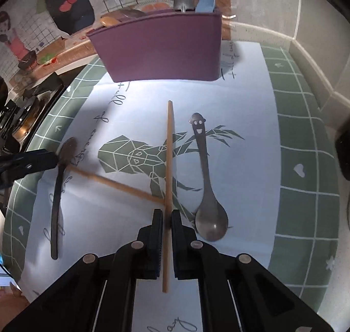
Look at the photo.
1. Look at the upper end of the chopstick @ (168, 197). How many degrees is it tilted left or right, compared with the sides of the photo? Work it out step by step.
Ends: upper (170, 100); lower (165, 292)
Result: 2° right
